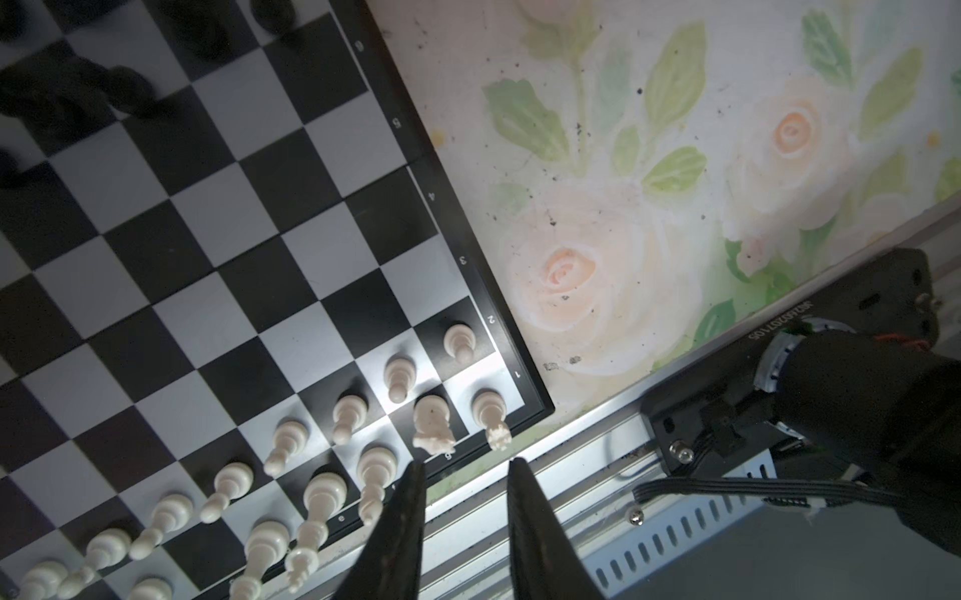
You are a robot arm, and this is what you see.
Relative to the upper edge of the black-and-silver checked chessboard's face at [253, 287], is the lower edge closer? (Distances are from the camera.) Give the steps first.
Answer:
Normal (right, down, forward): [0.16, 0.20, -0.97]
Result: No.
